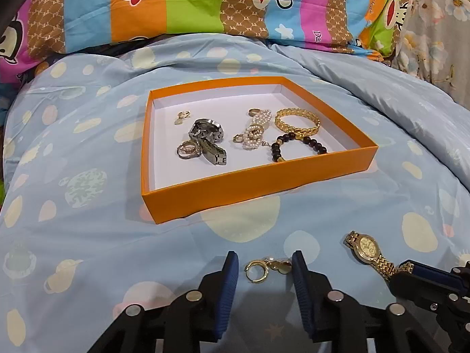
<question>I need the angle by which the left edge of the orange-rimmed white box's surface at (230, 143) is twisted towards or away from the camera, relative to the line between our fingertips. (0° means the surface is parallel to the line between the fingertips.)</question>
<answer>Towards by 5°</answer>
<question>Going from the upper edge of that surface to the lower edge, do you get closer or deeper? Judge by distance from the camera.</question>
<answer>Closer</answer>
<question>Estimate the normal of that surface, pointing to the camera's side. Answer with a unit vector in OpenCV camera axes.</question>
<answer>(0.01, -0.72, -0.69)</answer>
